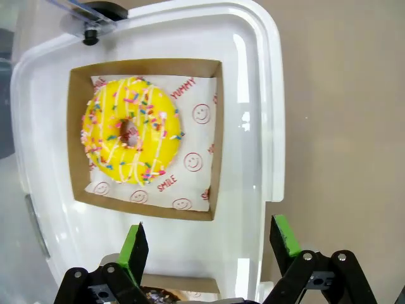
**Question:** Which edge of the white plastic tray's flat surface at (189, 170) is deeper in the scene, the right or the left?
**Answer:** The left edge

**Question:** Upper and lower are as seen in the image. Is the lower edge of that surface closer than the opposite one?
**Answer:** No

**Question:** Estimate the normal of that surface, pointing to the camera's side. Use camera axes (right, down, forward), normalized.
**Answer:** [-0.13, 0.19, -0.97]

